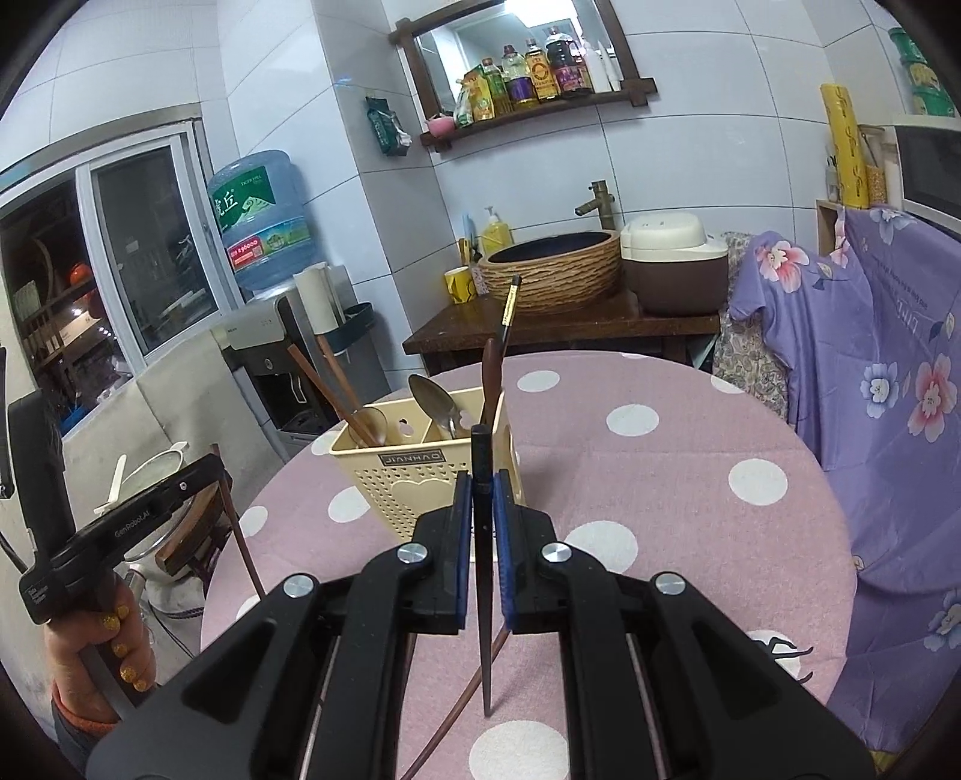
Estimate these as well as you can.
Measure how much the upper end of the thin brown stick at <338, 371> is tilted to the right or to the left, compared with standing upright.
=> Left by 4 degrees.
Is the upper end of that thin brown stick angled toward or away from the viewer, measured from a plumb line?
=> Away.
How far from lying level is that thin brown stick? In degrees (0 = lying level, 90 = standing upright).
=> 63 degrees.
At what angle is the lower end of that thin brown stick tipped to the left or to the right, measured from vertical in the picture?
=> Right by 28 degrees.
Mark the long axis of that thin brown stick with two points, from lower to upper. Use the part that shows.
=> <358, 409> and <318, 333>
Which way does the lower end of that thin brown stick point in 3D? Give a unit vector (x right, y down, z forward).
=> (0.50, 0.87, 0.06)
